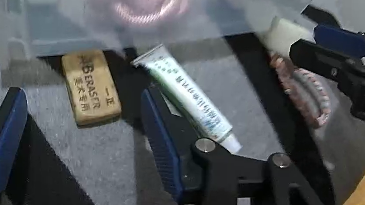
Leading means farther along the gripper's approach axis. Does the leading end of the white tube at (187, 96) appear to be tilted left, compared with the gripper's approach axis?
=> Yes
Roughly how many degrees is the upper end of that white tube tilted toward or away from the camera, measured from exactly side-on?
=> 7° away from the camera
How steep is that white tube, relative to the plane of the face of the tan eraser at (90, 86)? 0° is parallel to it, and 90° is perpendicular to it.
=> 4°
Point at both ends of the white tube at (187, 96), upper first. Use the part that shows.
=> (146, 49) and (227, 143)
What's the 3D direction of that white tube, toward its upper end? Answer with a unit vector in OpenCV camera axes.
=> [-0.65, -0.76, 0.11]
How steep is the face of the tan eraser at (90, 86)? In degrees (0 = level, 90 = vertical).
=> 2°
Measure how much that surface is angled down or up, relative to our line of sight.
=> 24° up
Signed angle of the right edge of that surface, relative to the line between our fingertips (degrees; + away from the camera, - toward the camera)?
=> 3
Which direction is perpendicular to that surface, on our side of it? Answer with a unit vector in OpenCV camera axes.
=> [0.38, -0.36, -0.85]
